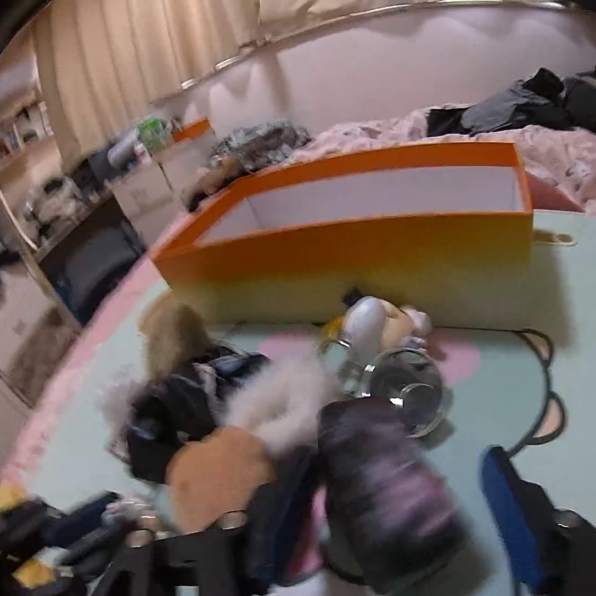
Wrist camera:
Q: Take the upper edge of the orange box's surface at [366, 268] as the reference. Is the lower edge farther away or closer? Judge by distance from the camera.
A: farther away
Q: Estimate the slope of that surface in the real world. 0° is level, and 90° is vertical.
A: 87°
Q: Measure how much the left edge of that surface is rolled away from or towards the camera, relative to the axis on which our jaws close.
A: 12° away from the camera
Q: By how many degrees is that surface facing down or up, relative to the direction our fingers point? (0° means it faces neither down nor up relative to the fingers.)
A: 40° down
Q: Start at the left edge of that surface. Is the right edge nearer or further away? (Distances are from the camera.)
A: nearer
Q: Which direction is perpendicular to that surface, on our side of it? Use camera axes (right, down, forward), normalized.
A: (-0.39, 0.67, -0.63)
